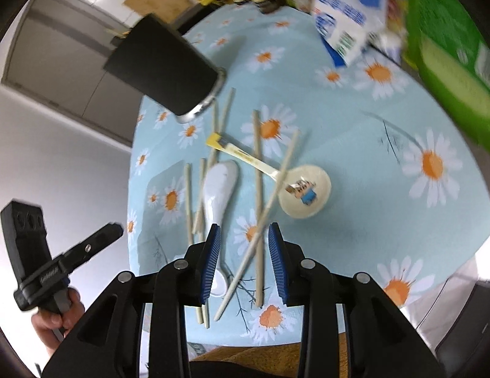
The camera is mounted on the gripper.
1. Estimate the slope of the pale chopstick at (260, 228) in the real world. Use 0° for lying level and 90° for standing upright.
3 degrees
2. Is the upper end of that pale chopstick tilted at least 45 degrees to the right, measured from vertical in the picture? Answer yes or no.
No
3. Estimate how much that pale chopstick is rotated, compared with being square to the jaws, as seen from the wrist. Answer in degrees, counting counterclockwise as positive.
-23
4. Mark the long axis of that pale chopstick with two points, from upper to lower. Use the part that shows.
(298, 130) and (215, 321)
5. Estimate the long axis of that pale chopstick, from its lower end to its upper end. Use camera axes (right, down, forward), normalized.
[0.38, -0.93, -0.01]
